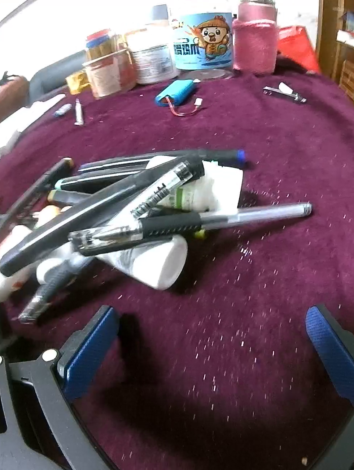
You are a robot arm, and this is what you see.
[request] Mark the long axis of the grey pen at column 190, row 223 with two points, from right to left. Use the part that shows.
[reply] column 312, row 207 and column 70, row 244
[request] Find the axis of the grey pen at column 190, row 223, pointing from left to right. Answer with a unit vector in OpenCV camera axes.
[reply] x=0.94, y=-0.16, z=0.29
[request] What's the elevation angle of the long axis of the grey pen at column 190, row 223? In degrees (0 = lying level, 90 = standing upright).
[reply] 19°
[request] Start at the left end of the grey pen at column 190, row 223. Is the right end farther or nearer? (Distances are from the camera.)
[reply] farther
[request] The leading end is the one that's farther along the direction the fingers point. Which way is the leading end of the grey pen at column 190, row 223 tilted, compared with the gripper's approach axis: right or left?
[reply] right
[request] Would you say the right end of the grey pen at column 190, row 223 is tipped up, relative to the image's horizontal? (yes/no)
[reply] yes
